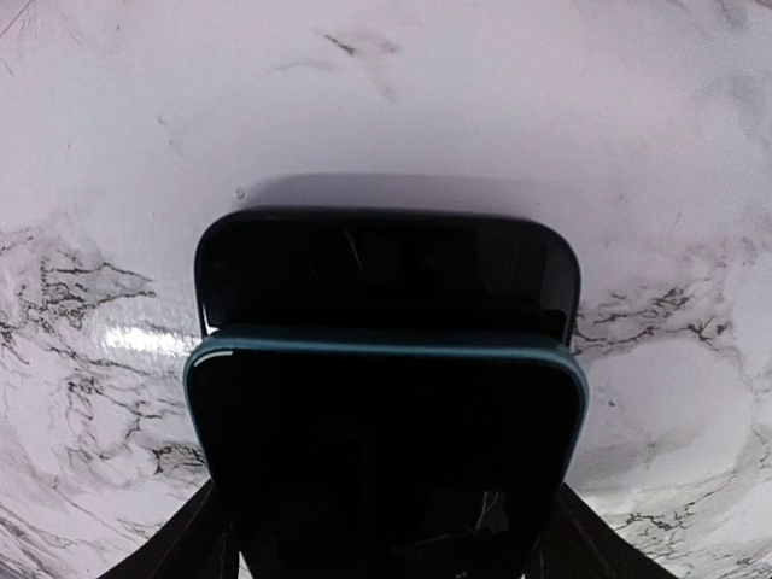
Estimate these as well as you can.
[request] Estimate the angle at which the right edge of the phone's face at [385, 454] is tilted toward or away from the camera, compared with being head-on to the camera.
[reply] 3° toward the camera.
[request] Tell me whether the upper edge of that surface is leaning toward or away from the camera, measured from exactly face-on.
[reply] Toward the camera.
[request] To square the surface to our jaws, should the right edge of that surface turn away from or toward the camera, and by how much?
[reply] Turn it 3° away from the camera.
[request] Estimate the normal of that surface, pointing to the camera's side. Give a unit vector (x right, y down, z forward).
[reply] [-0.03, 0.34, -0.94]
